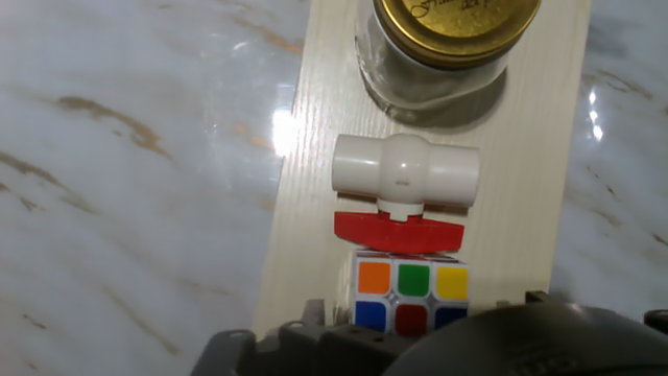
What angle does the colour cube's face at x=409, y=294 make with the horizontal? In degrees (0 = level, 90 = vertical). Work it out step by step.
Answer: Normal (right, down, forward): [0.01, -0.05, -1.00]
Up: [0.01, -0.06, -1.00]
Result: 1 deg.
